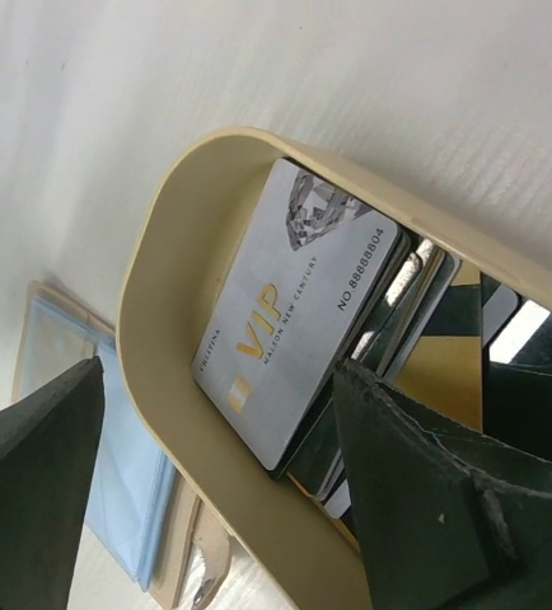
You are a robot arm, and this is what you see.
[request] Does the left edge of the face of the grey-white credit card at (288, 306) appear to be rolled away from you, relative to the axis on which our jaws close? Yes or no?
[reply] yes
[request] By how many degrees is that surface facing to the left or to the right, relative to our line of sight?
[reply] left by 44°
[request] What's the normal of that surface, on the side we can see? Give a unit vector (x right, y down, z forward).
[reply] x=-0.71, y=-0.04, z=-0.71
